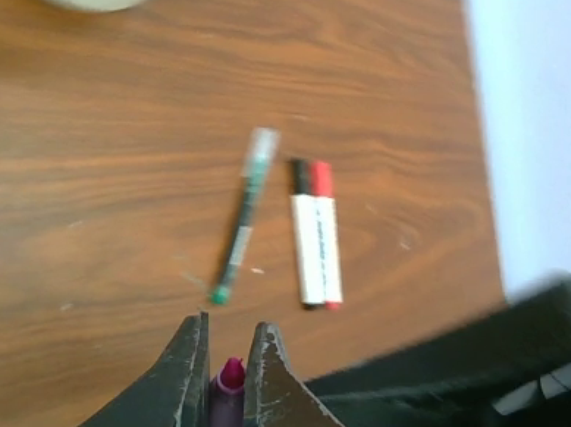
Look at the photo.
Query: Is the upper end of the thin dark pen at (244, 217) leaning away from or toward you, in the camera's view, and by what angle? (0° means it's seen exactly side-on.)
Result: Away by 26 degrees.
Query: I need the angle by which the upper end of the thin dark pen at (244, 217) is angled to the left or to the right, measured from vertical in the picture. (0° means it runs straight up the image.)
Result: Right by 15 degrees.
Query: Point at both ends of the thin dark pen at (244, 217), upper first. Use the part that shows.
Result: (269, 128) and (220, 305)
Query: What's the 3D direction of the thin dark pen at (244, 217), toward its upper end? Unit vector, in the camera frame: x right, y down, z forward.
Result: (0.21, -0.87, 0.44)
